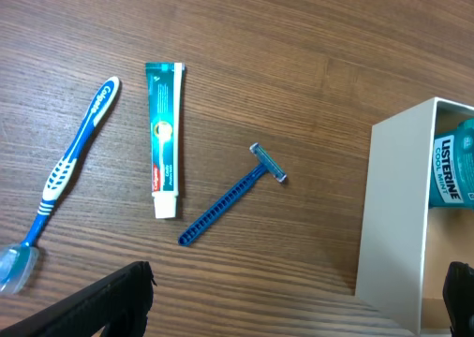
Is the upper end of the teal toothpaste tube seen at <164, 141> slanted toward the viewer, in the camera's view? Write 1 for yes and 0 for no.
0
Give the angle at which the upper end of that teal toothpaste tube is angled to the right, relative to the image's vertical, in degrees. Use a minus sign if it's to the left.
0
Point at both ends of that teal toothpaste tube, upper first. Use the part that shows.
<164, 61> and <165, 218>
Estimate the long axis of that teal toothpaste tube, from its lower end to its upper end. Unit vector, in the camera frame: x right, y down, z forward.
x=-0.05, y=-0.98, z=0.21
